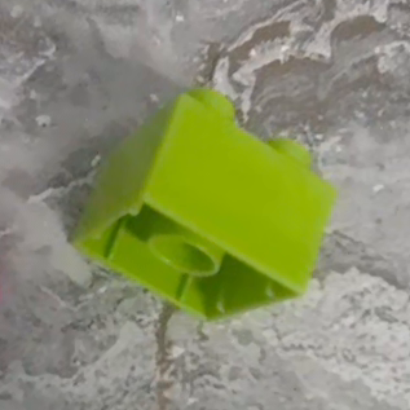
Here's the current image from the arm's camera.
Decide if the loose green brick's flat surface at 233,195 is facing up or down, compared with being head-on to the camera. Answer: up
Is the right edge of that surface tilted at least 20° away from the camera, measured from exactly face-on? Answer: yes
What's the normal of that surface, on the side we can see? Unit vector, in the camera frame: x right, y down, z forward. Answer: [0.47, -0.27, -0.84]
